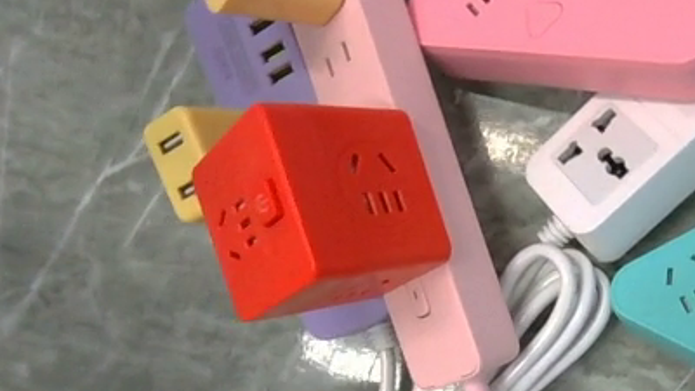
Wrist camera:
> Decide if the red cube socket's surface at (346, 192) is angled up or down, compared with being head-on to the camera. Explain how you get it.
Normal (right, down, forward): (0.51, -0.37, -0.78)
Result: Up
